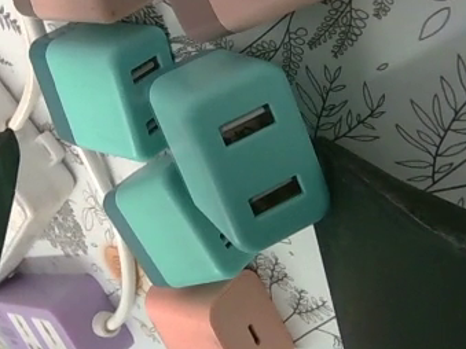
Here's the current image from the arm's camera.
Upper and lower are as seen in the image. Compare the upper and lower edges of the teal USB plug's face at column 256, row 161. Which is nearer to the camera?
Upper
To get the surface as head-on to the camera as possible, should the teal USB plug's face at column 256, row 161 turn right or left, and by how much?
Turn it 20° left
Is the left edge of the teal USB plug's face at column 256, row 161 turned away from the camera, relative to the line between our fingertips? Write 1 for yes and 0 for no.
0
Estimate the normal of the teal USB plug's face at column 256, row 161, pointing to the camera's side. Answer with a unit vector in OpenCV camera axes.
x=0.29, y=0.24, z=-0.93
